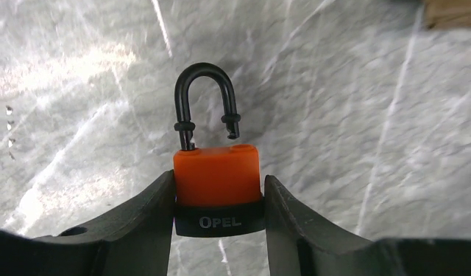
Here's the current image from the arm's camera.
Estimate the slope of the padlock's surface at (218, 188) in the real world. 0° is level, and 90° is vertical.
17 deg
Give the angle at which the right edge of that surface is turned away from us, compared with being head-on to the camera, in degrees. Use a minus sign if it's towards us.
0
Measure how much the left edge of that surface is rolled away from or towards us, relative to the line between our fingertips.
towards by 4 deg
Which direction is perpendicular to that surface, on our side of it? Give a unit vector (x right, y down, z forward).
(0.06, 0.01, -1.00)
